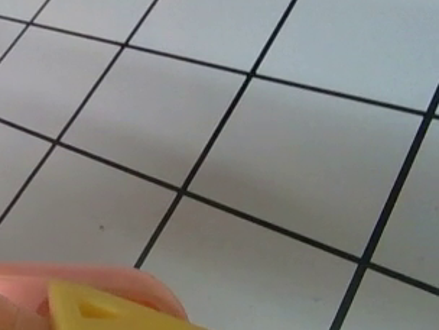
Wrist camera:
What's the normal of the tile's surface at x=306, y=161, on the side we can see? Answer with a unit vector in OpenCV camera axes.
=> x=-0.11, y=-0.54, z=-0.84
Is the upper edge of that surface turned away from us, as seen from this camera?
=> yes
